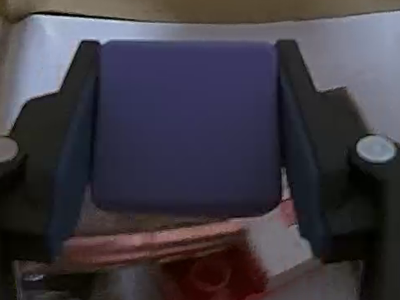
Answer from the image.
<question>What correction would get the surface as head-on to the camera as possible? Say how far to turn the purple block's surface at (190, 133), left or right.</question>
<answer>turn it 2° right</answer>
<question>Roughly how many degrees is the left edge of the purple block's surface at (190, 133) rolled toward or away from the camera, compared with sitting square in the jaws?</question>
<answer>3° away from the camera</answer>
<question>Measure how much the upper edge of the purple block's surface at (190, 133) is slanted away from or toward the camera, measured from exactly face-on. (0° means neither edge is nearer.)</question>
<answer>12° away from the camera</answer>
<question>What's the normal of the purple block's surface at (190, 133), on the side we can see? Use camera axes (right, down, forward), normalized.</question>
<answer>x=-0.01, y=-0.17, z=-0.99</answer>
